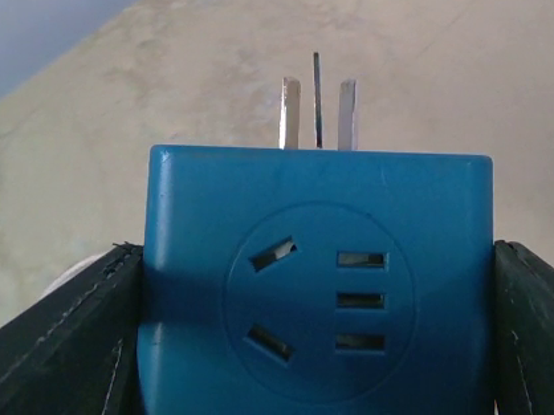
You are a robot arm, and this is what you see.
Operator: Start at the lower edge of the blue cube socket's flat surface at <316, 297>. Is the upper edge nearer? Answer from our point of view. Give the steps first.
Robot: Normal (right, down, forward): x=-0.06, y=0.08, z=-1.00
Result: Yep.
